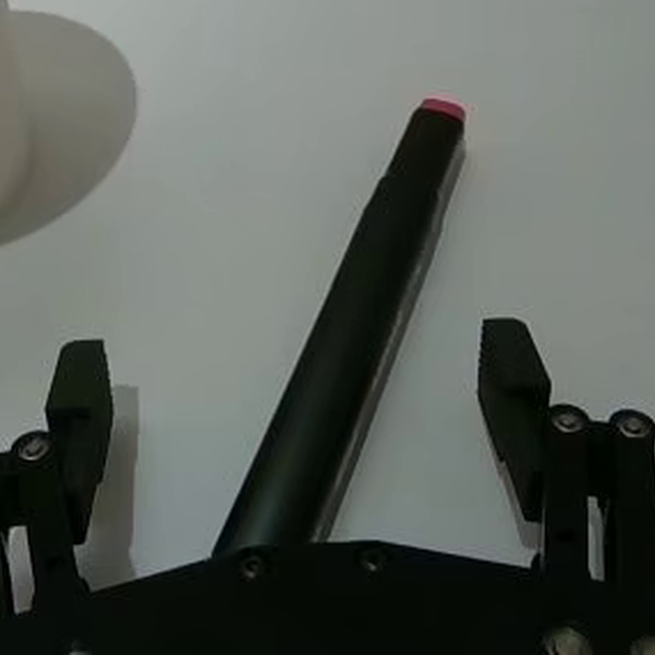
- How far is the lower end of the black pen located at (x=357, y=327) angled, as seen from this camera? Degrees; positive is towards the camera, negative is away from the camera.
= 32
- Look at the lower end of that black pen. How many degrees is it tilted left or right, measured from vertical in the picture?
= Left by 21°.
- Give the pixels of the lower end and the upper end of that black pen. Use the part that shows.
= (x=259, y=575) and (x=446, y=101)
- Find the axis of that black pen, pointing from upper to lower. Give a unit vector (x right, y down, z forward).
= x=-0.35, y=0.80, z=-0.49
